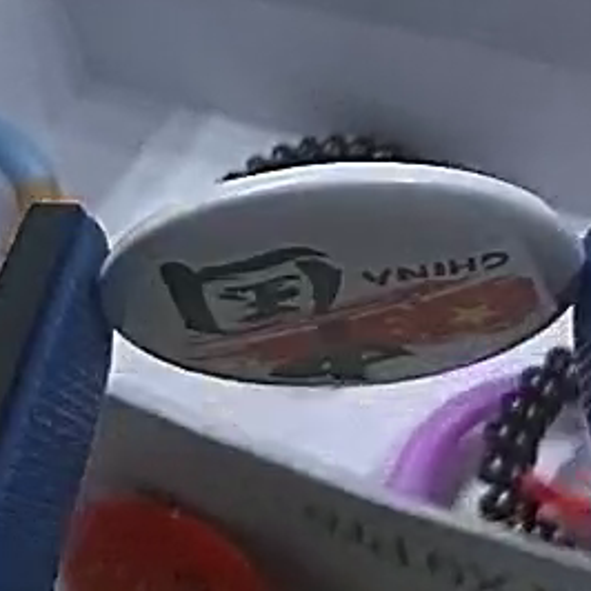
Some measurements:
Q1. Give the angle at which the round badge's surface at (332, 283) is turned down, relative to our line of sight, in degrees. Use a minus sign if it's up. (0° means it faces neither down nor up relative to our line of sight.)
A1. 42

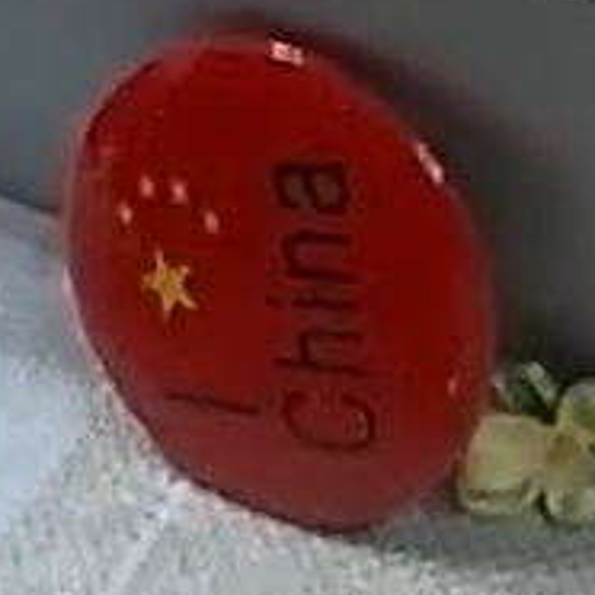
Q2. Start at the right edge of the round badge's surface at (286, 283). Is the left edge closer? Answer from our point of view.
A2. no

